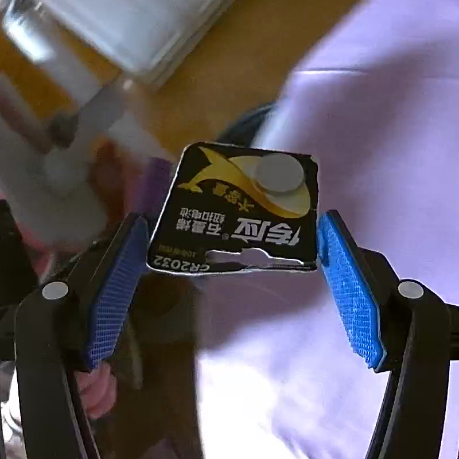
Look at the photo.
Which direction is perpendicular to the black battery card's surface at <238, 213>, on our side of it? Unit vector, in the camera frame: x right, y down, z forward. (0.04, -0.35, -0.94)
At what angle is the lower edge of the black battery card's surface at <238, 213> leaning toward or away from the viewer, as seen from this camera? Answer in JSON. {"direction": "toward", "degrees": 23}
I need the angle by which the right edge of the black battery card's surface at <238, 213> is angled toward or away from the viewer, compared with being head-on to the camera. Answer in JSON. {"direction": "away", "degrees": 4}
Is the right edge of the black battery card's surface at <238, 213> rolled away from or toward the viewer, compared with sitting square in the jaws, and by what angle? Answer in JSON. {"direction": "away", "degrees": 1}
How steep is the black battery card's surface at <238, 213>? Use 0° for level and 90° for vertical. 44 degrees
